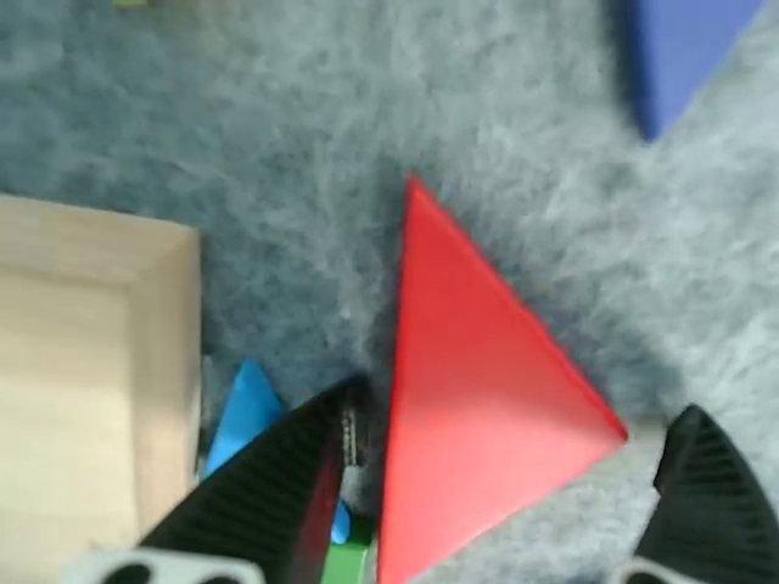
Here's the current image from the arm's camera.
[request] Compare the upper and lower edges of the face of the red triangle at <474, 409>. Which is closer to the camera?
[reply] Upper.
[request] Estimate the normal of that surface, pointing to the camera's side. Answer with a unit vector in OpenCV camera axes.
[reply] (-0.02, 0.37, -0.93)
